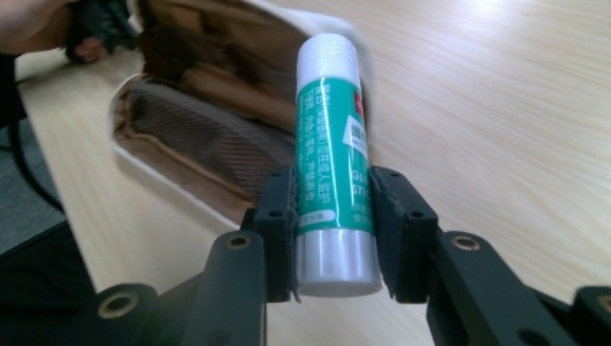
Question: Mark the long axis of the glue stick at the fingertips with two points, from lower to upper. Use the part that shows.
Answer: column 339, row 296 and column 323, row 33

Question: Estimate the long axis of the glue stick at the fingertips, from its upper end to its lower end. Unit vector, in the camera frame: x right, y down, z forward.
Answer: x=0.01, y=0.86, z=-0.51

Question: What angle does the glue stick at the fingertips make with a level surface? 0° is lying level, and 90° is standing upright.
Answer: 8 deg

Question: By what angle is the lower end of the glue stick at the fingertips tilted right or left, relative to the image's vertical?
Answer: 4 deg right

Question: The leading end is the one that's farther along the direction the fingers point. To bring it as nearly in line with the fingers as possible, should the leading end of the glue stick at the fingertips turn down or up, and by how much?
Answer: turn it 42 deg down

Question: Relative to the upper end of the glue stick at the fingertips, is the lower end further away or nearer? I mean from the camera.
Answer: nearer

